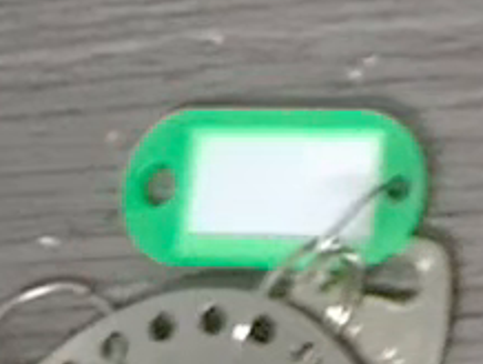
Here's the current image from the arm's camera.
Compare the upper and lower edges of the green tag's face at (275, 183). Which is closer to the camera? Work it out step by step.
Normal (right, down, forward): [-0.48, -0.13, -0.87]
Result: the lower edge
